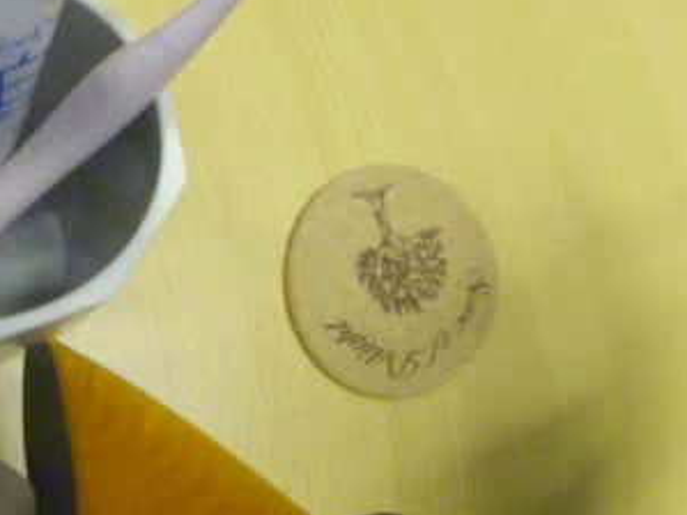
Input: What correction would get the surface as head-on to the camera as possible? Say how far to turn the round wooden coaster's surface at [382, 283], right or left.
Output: Turn it 36° left
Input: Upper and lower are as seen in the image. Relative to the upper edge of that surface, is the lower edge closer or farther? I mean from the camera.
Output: Closer
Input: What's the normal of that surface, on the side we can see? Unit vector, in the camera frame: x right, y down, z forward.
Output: (0.54, -0.20, -0.82)
